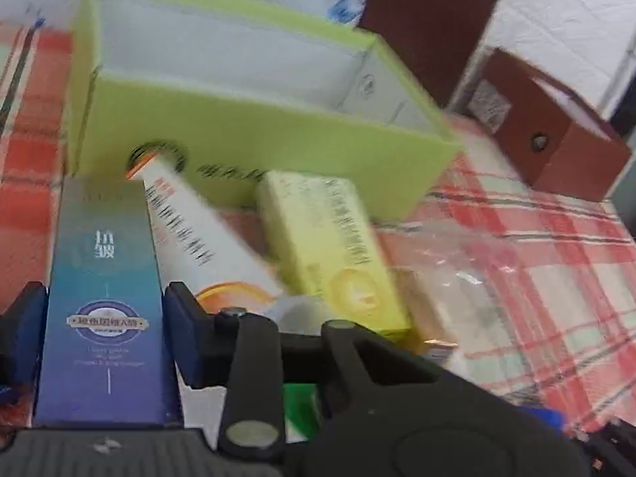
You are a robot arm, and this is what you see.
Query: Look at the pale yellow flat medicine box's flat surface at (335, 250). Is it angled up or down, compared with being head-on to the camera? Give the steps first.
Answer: Normal (right, down, forward): x=0.45, y=-0.63, z=-0.63
Result: up
